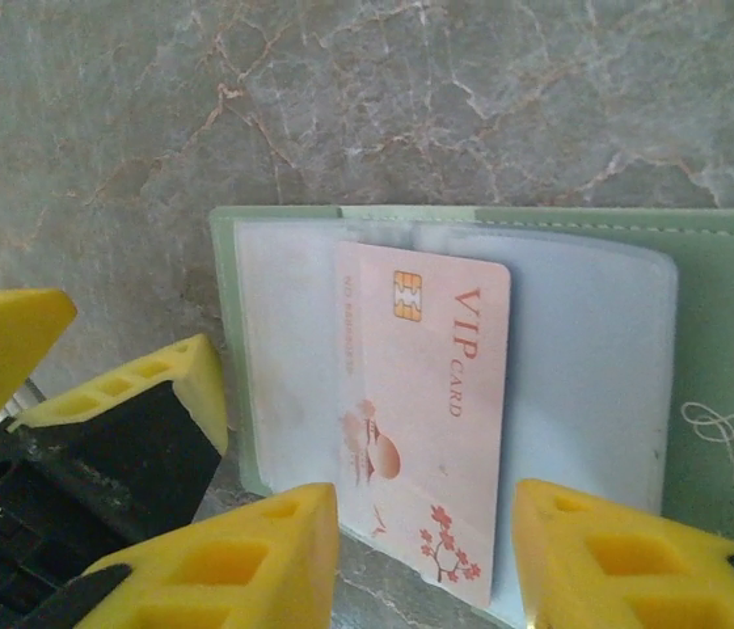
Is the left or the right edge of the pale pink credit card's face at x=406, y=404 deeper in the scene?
left
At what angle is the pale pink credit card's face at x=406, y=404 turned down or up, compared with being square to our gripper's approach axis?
up by 7°
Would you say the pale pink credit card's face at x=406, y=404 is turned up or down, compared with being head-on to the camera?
down
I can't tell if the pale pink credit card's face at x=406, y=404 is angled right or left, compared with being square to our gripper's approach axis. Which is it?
left
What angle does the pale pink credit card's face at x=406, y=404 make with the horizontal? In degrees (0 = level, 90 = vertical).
5°
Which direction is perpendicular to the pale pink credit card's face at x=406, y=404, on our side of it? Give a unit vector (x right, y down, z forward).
(-0.75, 0.25, -0.62)
